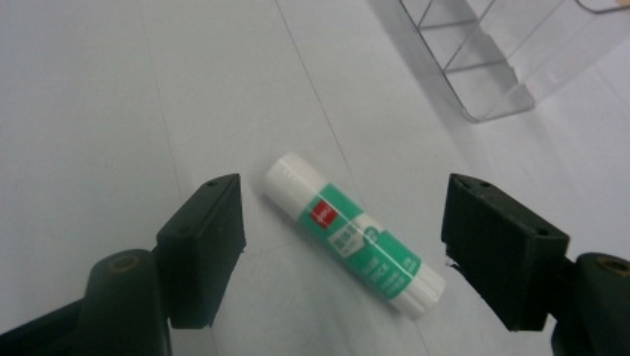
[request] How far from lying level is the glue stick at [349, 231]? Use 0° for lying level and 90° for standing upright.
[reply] 0°
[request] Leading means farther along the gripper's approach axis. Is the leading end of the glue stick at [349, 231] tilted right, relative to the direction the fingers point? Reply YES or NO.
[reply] NO
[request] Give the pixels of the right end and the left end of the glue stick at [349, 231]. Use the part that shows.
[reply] [433, 305] and [274, 165]
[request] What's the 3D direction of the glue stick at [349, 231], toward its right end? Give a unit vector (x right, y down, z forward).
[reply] x=0.75, y=0.65, z=-0.16
